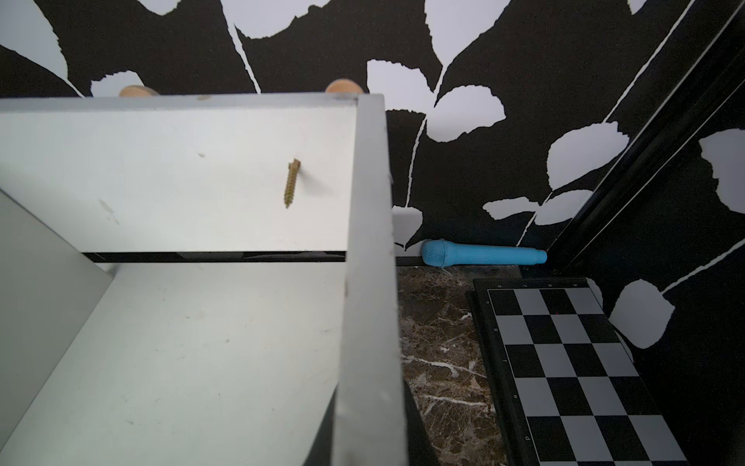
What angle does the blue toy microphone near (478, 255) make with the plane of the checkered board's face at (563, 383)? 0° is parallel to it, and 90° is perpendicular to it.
8 deg
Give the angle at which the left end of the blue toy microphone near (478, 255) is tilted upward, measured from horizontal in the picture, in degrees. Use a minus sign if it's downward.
2
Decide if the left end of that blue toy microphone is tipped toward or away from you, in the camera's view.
toward me
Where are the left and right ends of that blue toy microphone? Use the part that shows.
(421, 253) and (546, 258)
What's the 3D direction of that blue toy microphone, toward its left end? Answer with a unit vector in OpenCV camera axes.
[-0.99, -0.04, -0.14]
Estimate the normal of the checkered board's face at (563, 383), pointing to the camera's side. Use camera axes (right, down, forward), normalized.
[-0.01, -0.64, -0.77]
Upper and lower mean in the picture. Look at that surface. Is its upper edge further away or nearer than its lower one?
further away
